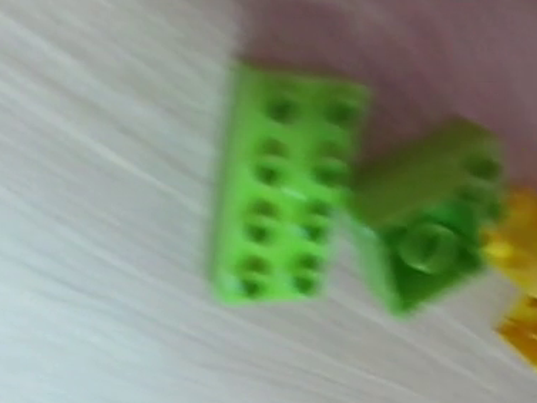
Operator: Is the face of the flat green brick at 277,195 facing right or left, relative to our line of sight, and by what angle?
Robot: right by 19 degrees
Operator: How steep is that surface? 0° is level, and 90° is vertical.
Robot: 3 degrees
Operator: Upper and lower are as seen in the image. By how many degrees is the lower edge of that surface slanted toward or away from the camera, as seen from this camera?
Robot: away by 23 degrees
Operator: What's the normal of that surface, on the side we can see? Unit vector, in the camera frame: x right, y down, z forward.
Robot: [0.29, 0.39, -0.88]
